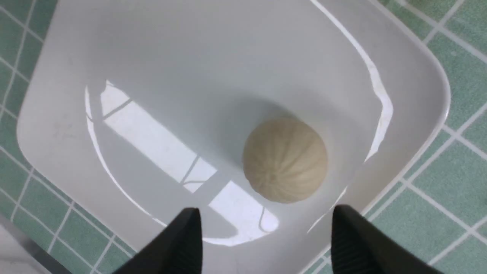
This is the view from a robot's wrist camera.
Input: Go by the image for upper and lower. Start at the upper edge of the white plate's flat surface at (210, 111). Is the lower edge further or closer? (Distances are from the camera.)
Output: Further.
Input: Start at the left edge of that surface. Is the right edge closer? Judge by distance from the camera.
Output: Yes.
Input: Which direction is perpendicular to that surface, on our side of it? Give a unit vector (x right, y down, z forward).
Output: [-0.35, 0.24, -0.90]
